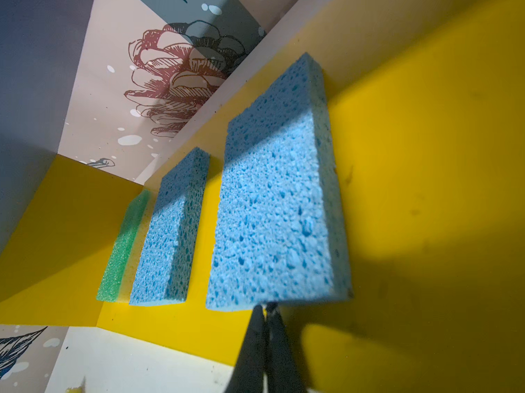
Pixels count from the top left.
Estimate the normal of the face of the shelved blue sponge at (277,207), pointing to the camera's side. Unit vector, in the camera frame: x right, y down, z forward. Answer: (-0.72, -0.32, -0.62)
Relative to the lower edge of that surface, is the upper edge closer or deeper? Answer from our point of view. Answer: deeper
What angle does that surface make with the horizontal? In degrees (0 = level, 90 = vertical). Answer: 1 degree
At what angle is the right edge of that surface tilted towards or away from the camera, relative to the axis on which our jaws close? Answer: 46 degrees towards the camera
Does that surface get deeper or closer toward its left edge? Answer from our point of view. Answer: deeper
